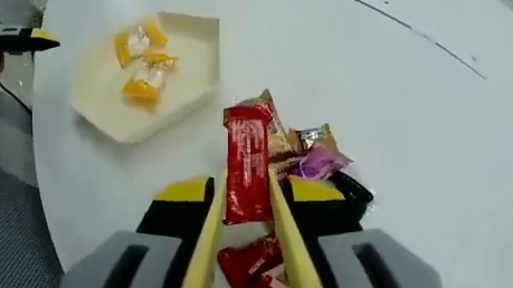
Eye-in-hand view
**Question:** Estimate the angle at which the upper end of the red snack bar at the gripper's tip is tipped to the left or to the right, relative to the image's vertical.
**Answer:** 1 degree to the left

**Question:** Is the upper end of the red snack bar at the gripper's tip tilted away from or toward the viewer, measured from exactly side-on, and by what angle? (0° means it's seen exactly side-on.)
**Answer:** 32 degrees away from the viewer

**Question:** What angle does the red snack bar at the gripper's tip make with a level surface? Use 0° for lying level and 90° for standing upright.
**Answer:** 7 degrees

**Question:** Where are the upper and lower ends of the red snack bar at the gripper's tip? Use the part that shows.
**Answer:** (246,102) and (248,225)

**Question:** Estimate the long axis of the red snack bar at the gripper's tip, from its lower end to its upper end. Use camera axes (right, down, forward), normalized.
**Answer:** (-0.04, -0.83, 0.56)

